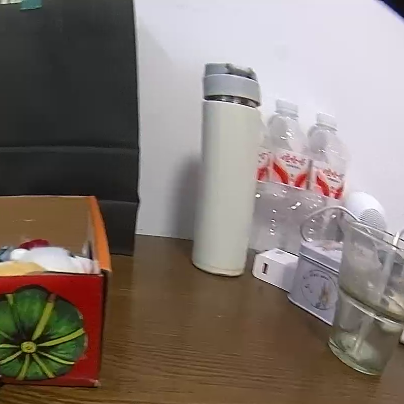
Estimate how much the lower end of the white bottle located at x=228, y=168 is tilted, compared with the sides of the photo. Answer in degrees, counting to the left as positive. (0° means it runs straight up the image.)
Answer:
5
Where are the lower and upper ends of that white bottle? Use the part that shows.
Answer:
x=214, y=273 and x=232, y=64
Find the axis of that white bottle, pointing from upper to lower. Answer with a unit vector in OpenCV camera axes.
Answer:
[-0.14, 0.98, 0.13]
